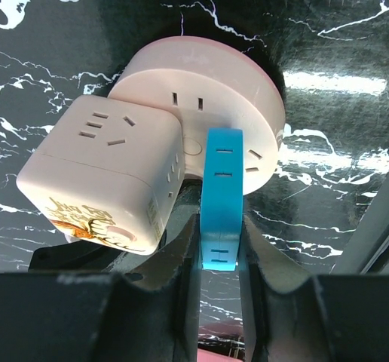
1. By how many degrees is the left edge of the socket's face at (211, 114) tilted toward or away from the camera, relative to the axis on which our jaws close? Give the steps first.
Normal (right, down, forward): [-0.25, 0.76, -0.60]
Line between the fingertips: [0.99, -0.01, -0.10]
Result: 11° away
